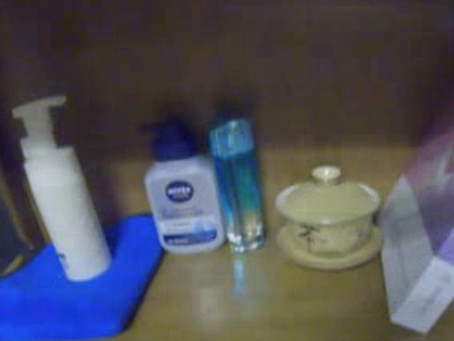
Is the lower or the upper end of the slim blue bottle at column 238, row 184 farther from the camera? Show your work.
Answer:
Ends: lower column 248, row 251; upper column 229, row 117
Axis, upper to lower (right, down, forward): [0.12, 0.87, 0.49]
Result: the lower end
